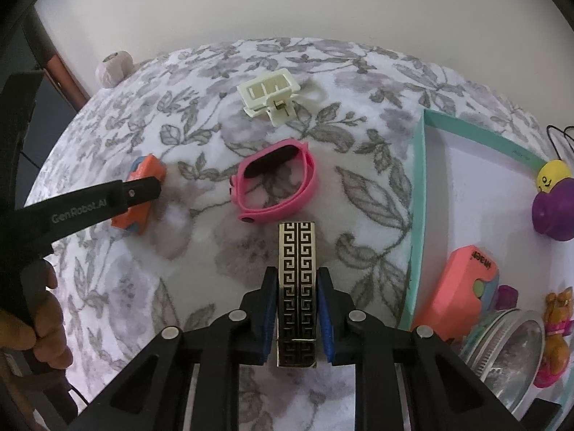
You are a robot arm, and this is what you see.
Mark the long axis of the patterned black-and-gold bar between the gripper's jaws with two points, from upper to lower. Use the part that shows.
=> <298, 222> and <296, 366>
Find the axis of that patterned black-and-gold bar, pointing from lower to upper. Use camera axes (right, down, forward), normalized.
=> (0.03, -0.91, 0.42)
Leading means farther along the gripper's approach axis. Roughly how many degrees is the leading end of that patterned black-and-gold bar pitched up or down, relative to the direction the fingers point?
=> 50° up
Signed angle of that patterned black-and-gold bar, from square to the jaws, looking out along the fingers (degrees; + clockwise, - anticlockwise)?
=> 1
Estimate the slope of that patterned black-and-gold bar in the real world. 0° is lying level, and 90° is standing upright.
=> 1°
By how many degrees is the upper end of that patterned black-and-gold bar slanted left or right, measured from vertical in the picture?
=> 1° right
